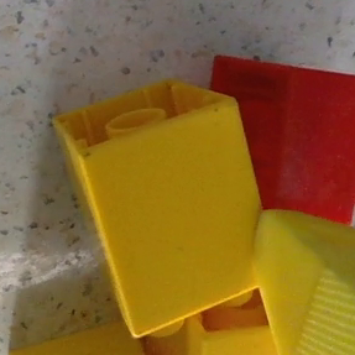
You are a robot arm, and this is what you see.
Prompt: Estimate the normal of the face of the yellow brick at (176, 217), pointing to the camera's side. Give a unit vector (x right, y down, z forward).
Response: [0.34, 0.30, -0.89]

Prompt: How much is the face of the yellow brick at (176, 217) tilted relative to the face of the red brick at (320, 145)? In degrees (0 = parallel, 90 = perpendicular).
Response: 3 degrees

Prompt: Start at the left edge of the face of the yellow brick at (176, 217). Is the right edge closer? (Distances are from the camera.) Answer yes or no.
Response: no

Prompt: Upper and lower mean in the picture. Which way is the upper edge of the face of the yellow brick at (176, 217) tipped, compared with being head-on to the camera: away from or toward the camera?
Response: toward

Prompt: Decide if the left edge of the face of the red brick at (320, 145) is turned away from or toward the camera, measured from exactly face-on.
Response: toward

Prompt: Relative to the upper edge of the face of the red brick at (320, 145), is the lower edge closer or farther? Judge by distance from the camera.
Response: farther

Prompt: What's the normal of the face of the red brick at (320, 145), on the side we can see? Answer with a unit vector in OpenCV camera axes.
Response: [0.38, 0.30, -0.87]

